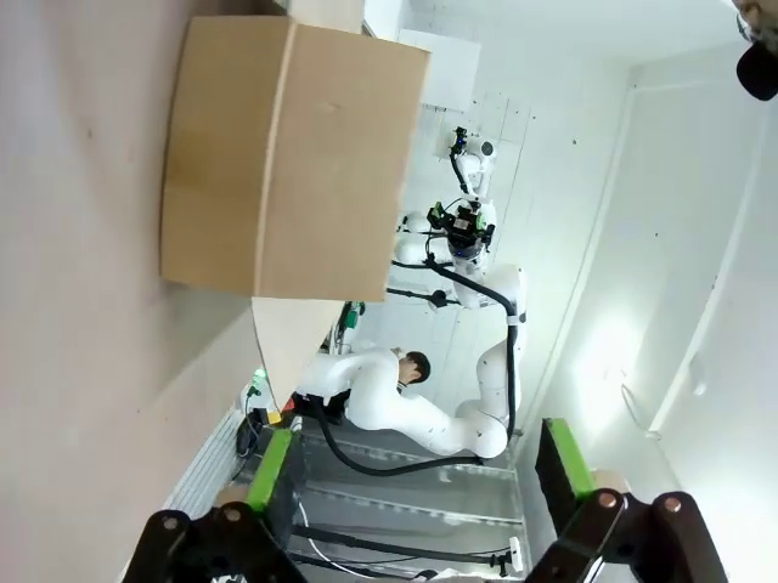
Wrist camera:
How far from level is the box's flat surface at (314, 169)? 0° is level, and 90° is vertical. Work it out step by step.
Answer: Normal (right, down, forward): x=0.18, y=0.35, z=-0.92
Up: x=0.98, y=0.20, z=-0.05
Result: 73 degrees
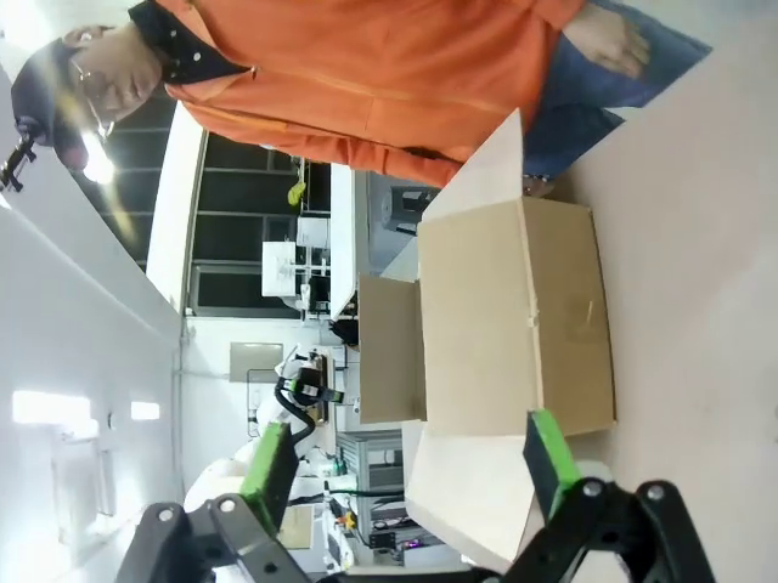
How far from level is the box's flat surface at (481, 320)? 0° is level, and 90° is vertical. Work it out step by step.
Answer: Normal (right, down, forward): x=-0.85, y=-0.09, z=-0.52
Up: x=-0.96, y=-0.02, z=-0.27
Result: 16 degrees
